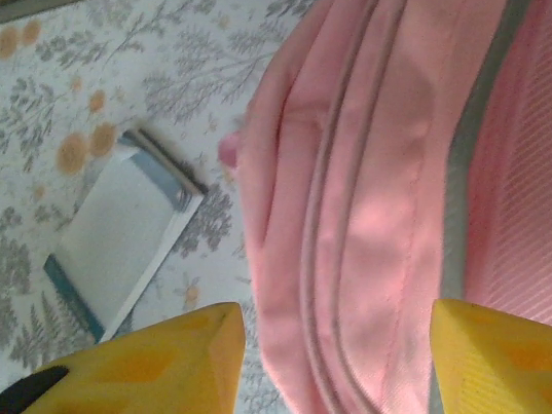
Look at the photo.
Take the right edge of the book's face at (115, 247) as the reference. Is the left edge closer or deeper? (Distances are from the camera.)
Deeper.

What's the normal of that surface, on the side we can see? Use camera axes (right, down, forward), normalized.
x=-0.48, y=-0.04, z=-0.87

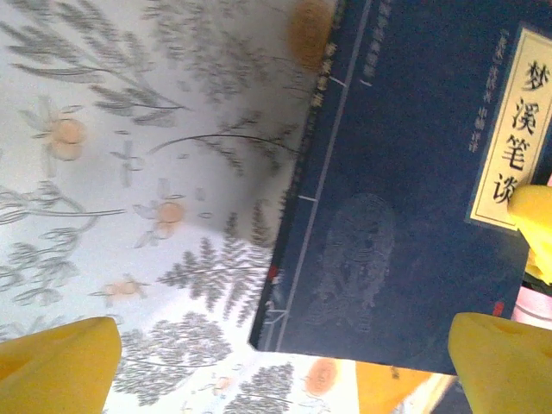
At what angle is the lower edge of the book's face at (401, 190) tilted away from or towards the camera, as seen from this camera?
Away from the camera by 6 deg.

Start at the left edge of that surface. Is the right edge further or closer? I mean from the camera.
Further.

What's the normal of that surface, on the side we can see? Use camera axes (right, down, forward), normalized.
x=0.26, y=0.12, z=-0.96

